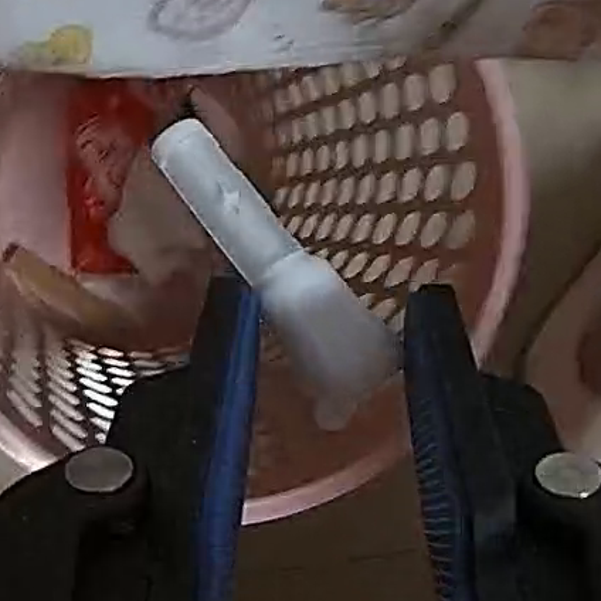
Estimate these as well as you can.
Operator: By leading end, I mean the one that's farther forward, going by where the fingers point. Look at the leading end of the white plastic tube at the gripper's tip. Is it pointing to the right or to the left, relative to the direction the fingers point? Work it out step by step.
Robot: Ends: upper (170, 125); lower (377, 400)
Axis, lower to upper (right, down, forward): x=-0.58, y=-0.78, z=0.23
Fingers: x=0.01, y=-0.50, z=0.87
Result: left
